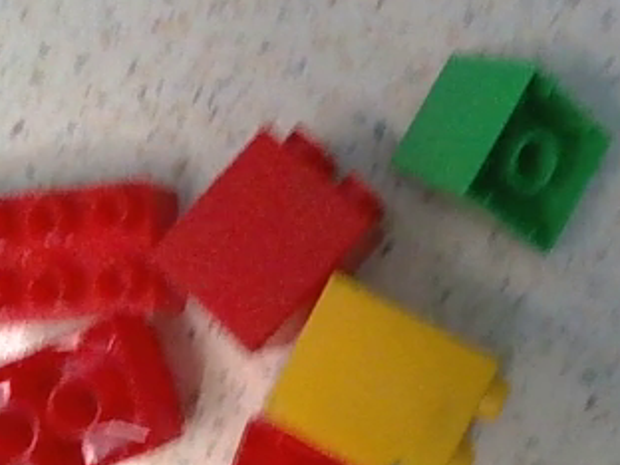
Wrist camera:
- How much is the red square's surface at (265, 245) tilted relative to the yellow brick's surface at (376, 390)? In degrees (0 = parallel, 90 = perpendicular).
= 2 degrees.
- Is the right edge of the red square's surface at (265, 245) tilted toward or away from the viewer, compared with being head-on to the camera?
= Toward.
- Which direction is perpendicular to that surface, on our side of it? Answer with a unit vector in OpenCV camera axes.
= [-0.20, -0.08, -0.98]
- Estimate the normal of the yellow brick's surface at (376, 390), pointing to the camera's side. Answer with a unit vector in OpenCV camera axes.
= [-0.20, -0.11, -0.97]
